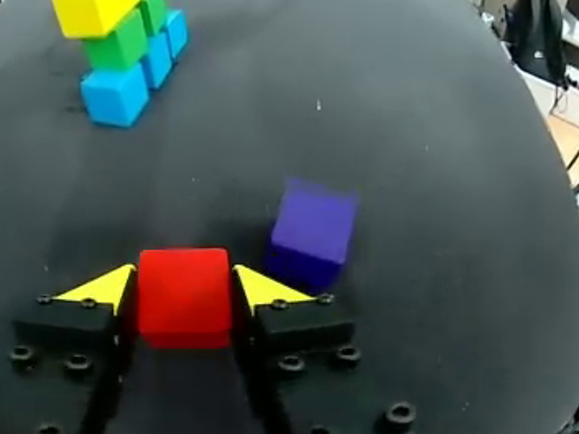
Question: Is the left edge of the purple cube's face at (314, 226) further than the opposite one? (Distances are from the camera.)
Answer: no

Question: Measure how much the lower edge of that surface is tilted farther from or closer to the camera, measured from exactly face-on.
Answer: closer to the camera by 31 deg

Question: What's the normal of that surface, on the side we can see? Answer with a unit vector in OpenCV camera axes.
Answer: (0.13, -0.53, -0.84)

